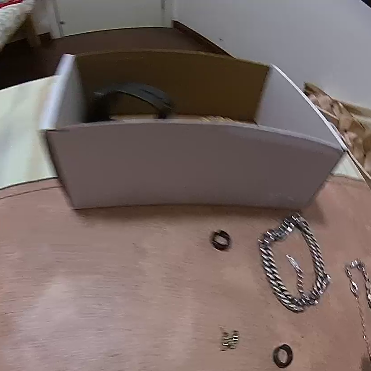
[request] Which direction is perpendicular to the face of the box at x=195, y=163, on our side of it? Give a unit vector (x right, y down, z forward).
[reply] (0.16, 0.75, -0.65)
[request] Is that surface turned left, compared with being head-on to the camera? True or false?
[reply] False
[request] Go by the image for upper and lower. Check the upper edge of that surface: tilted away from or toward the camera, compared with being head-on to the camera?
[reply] Toward
